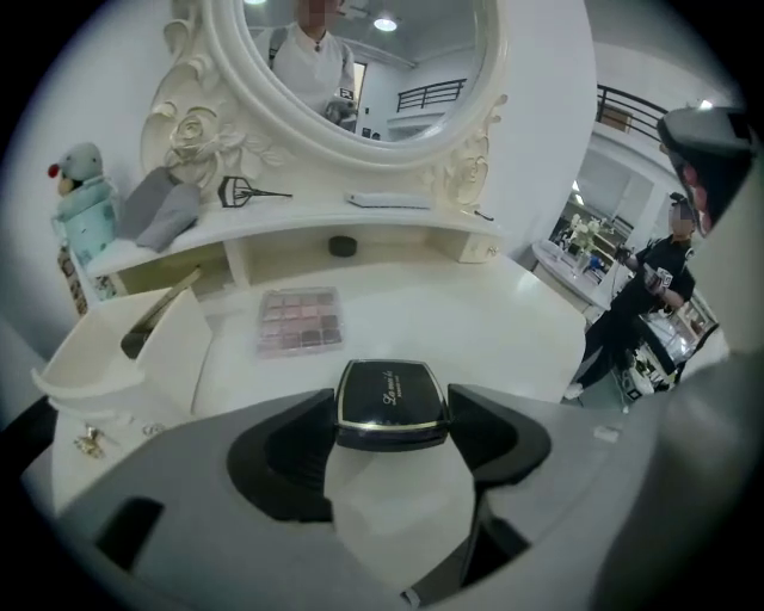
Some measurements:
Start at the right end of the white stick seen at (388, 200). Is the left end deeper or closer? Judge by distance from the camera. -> closer
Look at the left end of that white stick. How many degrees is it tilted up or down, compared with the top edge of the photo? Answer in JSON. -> {"direction": "up", "degrees": 2}
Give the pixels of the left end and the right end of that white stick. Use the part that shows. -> (345, 200) and (431, 203)
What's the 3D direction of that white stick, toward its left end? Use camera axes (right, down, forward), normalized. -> (-0.74, 0.35, -0.57)
